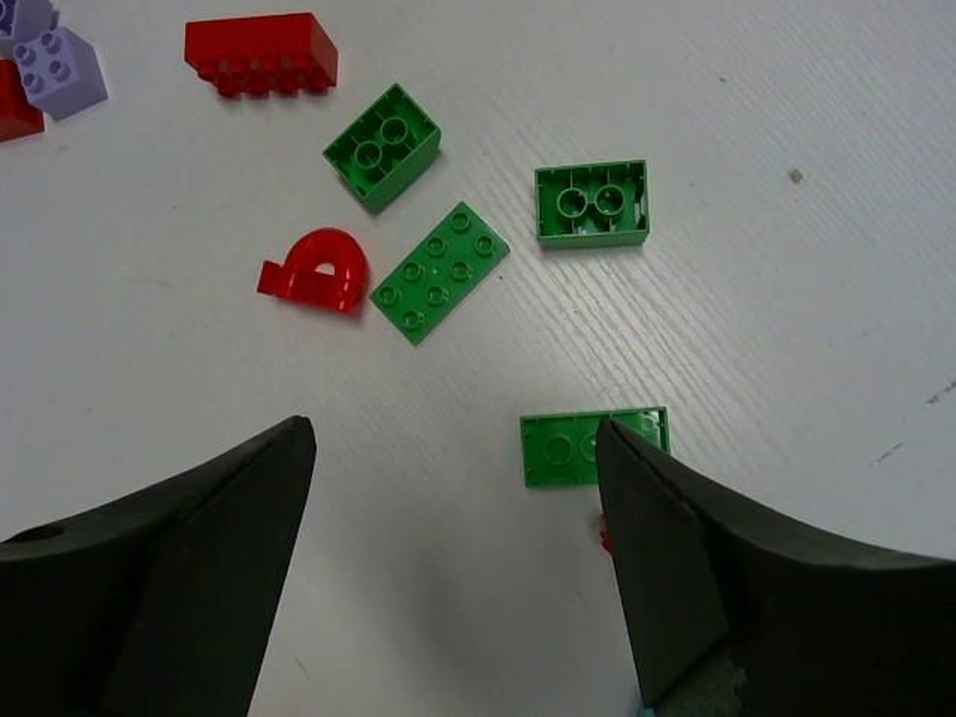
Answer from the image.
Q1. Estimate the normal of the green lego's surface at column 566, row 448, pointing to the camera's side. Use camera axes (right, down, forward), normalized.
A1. x=-0.18, y=-0.16, z=-0.97

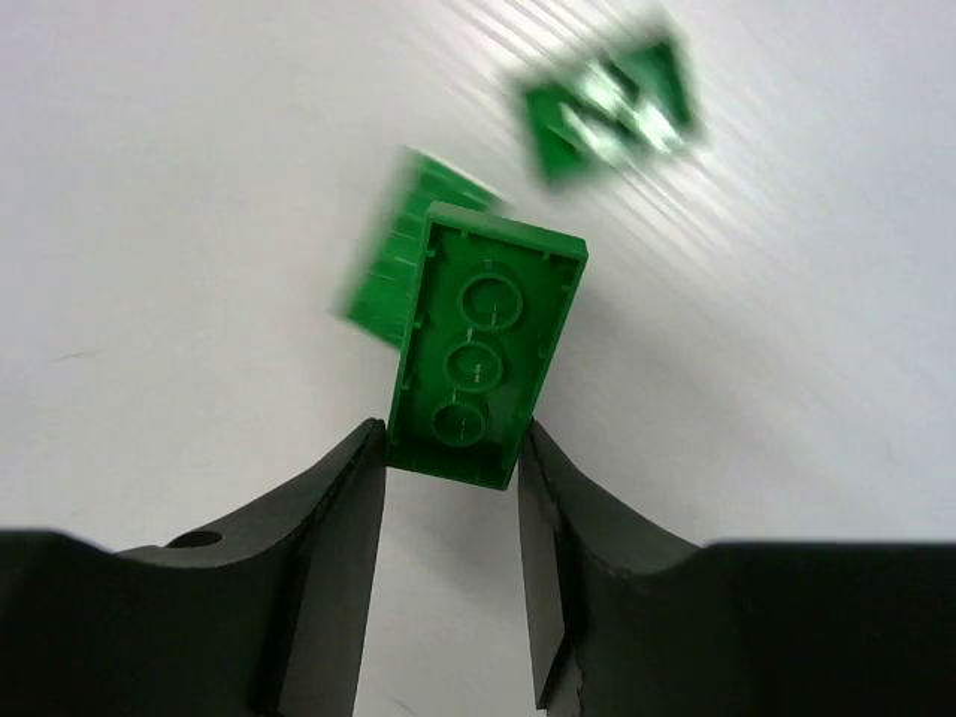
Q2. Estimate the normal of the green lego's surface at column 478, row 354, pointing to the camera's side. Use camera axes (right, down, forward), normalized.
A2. x=-0.06, y=0.51, z=-0.86

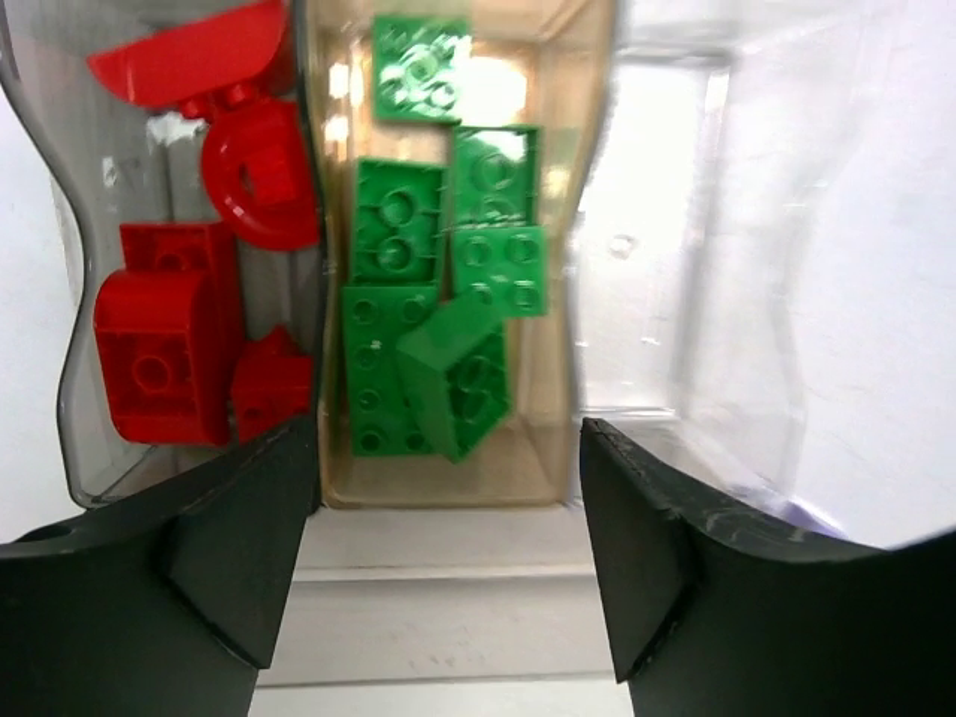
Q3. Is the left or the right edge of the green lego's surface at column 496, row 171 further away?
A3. the right edge

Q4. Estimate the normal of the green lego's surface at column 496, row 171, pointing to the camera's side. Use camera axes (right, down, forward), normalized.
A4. x=0.13, y=0.09, z=-0.99

